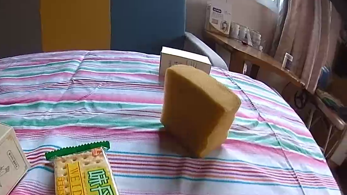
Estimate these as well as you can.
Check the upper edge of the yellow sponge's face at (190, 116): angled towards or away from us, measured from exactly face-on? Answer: towards
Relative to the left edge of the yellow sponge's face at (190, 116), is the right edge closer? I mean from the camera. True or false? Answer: true
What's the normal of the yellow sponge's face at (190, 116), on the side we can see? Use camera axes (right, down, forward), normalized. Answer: [-0.67, 0.17, -0.72]
